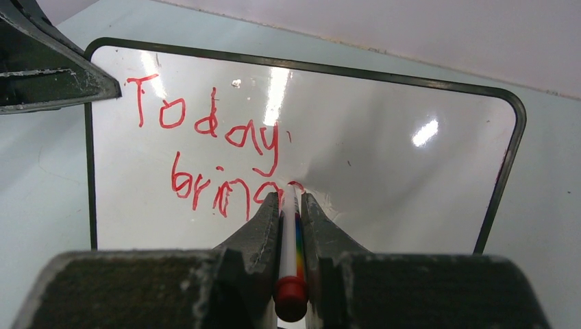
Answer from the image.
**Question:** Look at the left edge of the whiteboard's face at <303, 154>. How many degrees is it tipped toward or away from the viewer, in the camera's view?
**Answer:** 7 degrees away

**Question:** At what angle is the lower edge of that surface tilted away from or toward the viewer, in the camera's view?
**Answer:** 10 degrees away

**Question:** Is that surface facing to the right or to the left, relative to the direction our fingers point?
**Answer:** Left

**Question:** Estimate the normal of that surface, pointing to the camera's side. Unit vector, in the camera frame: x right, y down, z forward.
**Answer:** [-0.16, 0.20, -0.97]

